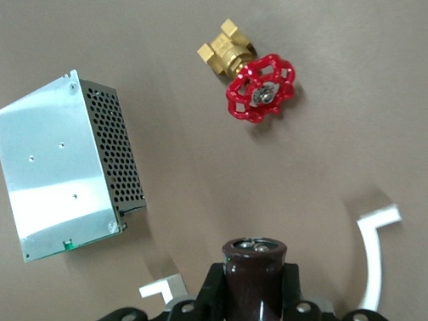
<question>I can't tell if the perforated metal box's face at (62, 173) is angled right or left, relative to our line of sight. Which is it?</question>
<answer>Left.</answer>
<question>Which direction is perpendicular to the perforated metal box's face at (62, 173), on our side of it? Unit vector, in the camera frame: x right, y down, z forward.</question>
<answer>x=-0.43, y=-0.03, z=-0.90</answer>
